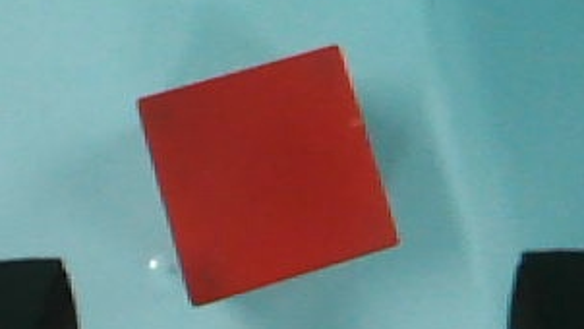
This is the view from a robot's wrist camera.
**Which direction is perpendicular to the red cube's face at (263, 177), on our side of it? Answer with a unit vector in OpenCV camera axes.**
(0.10, -0.09, -0.99)

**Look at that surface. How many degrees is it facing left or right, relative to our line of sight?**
Right by 4 degrees

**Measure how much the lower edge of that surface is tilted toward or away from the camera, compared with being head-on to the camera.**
Toward by 4 degrees

